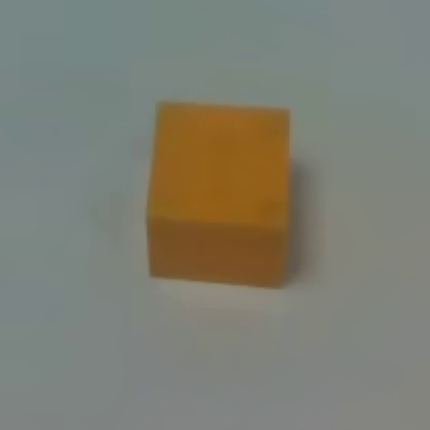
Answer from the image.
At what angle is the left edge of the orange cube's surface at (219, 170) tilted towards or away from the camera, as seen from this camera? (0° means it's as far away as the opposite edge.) 3 degrees towards.
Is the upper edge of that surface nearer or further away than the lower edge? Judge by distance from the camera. Further away.
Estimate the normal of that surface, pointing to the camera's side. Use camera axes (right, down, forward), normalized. (0.04, -0.49, -0.87)
